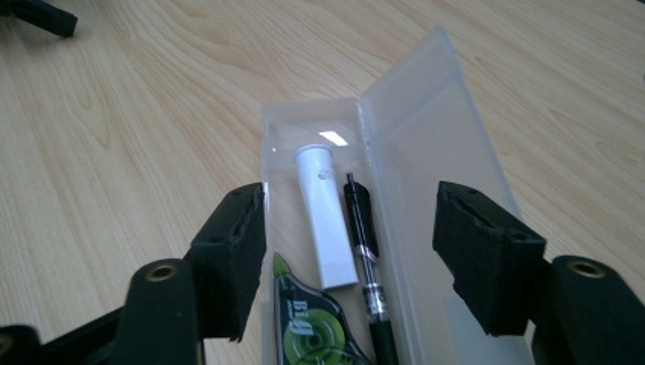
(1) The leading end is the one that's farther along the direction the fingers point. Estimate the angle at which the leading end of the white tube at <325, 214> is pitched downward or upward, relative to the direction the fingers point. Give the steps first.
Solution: Ends: upper <310, 145>; lower <341, 286>
Axis, lower to upper (right, down, forward): x=-0.20, y=-0.87, z=0.44
Fingers: x=-0.01, y=-0.31, z=0.95
Result: Upward by 45 deg
